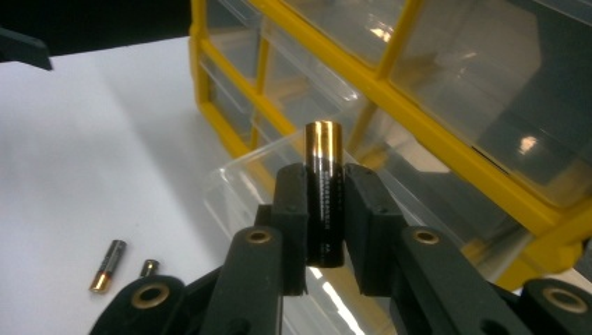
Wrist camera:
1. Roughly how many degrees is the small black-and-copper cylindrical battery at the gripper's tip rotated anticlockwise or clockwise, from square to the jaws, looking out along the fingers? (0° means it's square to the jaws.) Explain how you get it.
Ends: upper [324, 121]; lower [326, 267]
Axis, lower to upper (right, down, forward): (0.01, -0.97, 0.23)
Fingers: (-0.01, -0.31, 0.95)
Result: 0°
